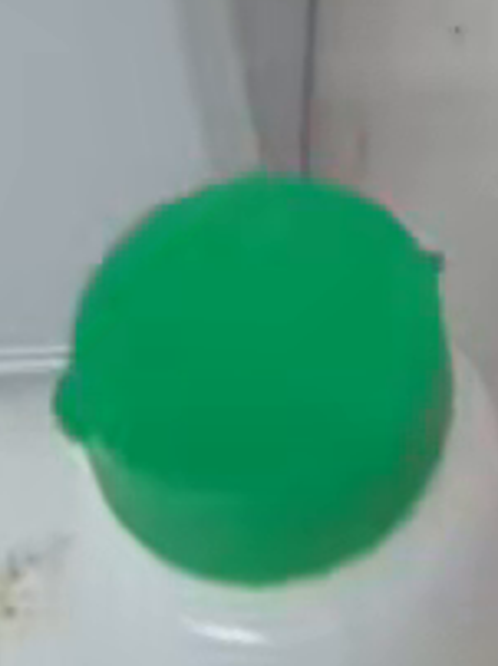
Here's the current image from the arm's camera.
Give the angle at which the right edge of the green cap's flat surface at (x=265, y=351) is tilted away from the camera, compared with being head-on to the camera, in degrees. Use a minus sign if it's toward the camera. -8
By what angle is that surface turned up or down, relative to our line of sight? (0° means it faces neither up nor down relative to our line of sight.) 31° up
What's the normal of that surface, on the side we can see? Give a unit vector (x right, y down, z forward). (-0.13, -0.51, -0.85)
